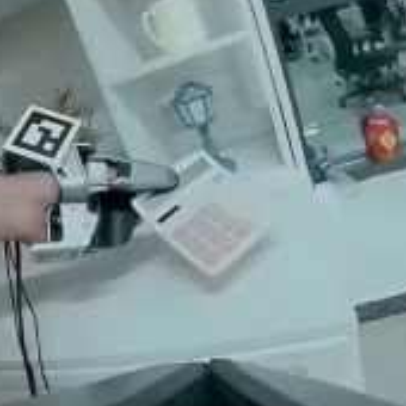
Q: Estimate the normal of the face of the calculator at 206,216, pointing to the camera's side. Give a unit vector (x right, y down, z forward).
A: (-0.15, -0.64, -0.75)
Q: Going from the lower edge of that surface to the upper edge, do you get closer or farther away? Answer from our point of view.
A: farther away
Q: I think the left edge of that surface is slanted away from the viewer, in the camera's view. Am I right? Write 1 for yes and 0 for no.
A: 1
